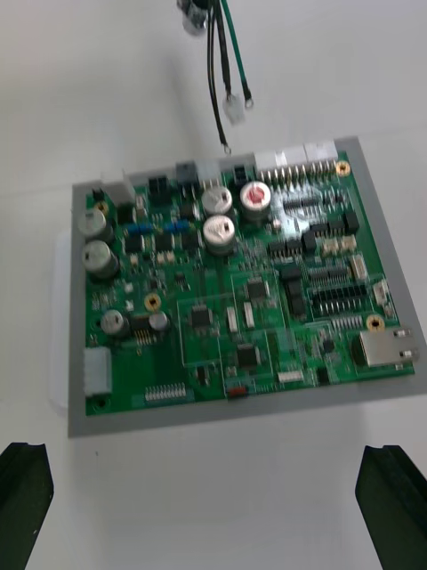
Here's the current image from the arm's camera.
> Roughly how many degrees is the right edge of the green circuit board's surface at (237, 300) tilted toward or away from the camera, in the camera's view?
Toward by 3 degrees
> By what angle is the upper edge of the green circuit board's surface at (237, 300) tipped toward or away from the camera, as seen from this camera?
Away by 15 degrees
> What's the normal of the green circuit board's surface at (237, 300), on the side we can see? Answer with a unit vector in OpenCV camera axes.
[-0.11, -0.31, -0.94]
